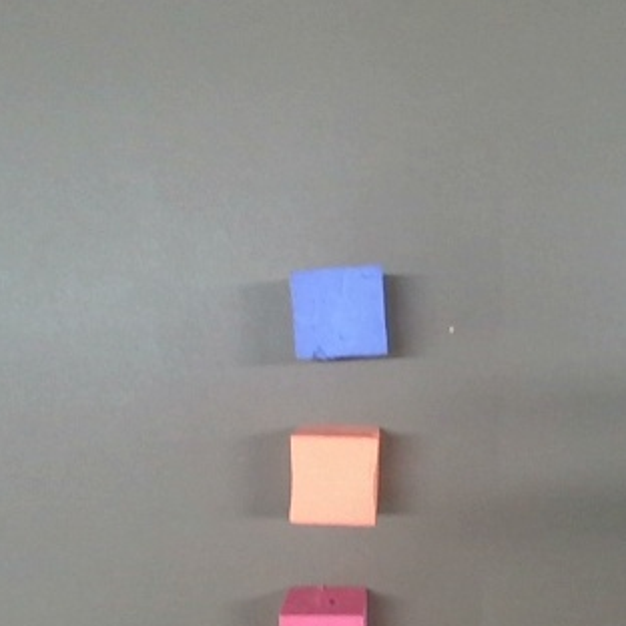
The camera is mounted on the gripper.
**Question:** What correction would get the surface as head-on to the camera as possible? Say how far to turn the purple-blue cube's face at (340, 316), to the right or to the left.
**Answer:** Turn it 2° right.

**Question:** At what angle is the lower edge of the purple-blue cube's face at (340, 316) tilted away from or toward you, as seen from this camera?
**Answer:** 1° toward.

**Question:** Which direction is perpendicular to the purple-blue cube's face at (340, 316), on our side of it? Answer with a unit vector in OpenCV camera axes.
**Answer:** (-0.07, -0.02, -1.00)

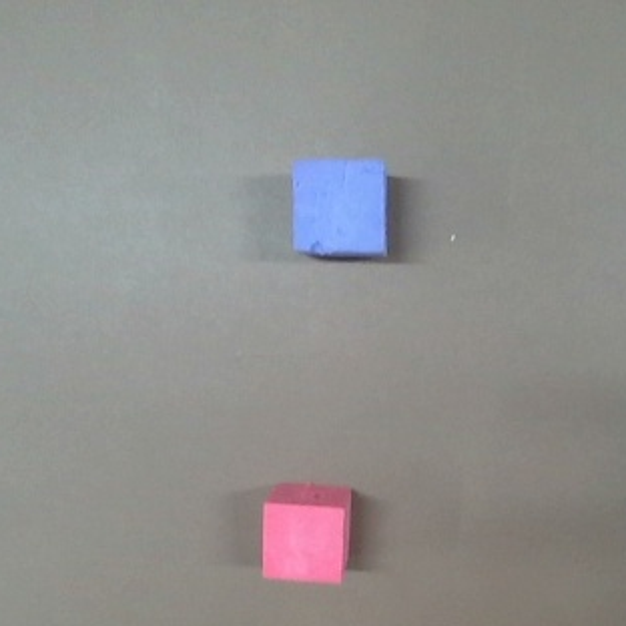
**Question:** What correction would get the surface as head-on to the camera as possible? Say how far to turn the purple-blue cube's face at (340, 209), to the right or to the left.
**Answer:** Turn it 5° right.

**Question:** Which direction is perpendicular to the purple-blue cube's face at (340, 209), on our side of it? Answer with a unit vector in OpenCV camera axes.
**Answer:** (-0.12, 0.03, -0.99)

